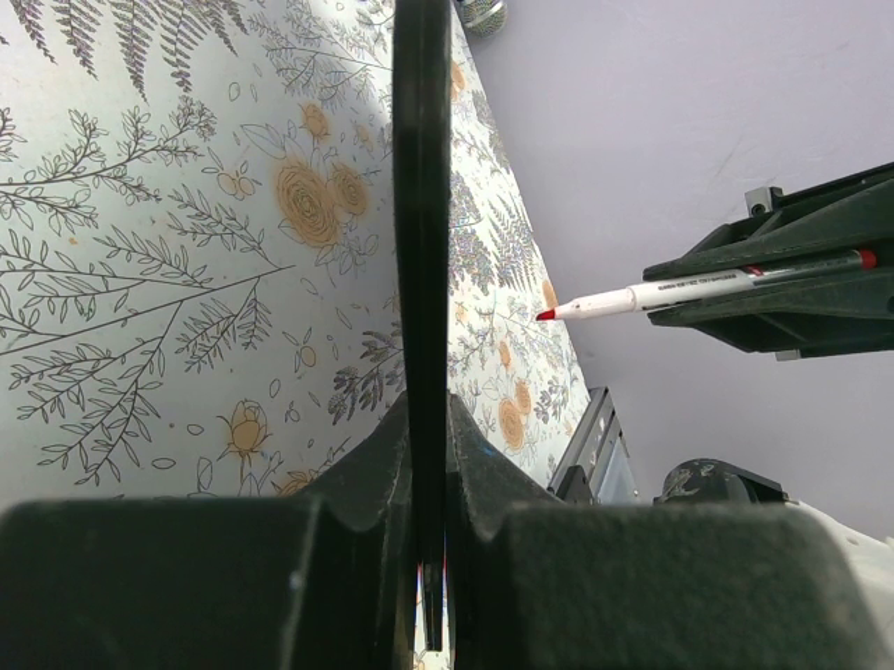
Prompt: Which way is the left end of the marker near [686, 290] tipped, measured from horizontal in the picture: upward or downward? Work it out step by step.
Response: Ends: left [536, 317]; right [875, 254]
Result: Downward.

